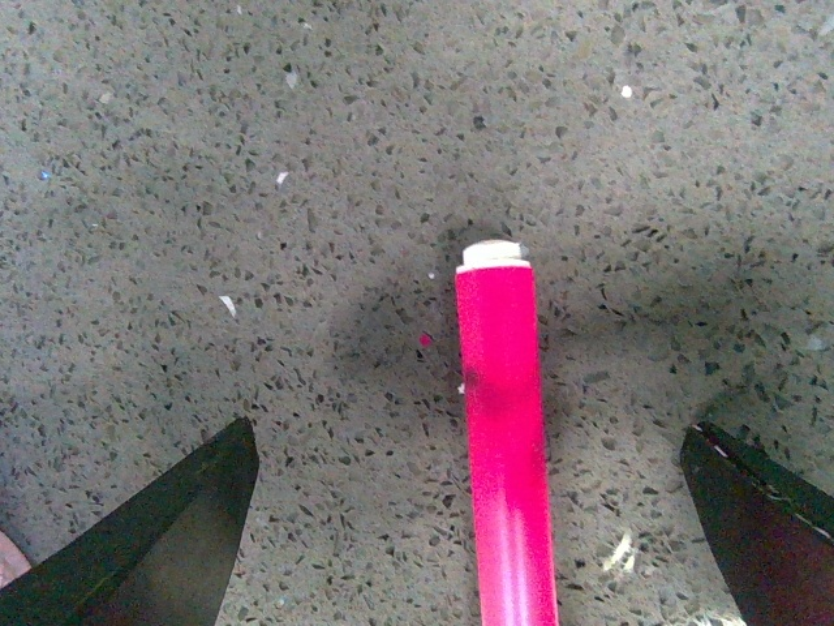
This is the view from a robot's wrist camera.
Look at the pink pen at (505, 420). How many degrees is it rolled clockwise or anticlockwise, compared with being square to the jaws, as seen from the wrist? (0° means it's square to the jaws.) anticlockwise by 6 deg
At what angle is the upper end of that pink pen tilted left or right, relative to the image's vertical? left by 4 deg
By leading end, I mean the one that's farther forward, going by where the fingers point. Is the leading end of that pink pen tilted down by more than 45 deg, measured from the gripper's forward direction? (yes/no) no
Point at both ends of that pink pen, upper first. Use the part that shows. (491, 241) and (519, 625)
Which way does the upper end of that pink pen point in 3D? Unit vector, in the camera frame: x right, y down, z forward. x=-0.07, y=-1.00, z=0.03
